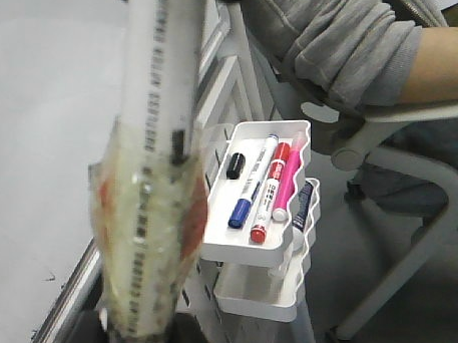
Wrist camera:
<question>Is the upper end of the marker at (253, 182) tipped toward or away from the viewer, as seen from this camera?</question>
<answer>Away</answer>
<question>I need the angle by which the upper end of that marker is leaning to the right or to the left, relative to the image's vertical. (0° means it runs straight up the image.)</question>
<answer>24° right</answer>
